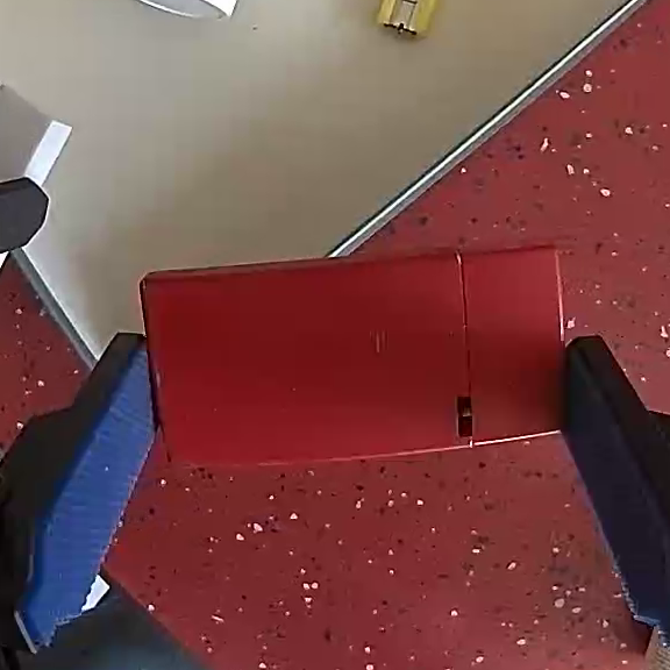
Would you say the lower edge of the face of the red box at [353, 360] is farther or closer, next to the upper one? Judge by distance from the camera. Farther
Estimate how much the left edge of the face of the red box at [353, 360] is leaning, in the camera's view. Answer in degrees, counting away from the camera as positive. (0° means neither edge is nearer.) -1
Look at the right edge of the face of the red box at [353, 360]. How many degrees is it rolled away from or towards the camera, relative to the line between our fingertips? Away from the camera by 2°
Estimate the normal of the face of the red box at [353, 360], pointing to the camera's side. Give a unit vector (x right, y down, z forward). [0.00, 0.18, -0.98]
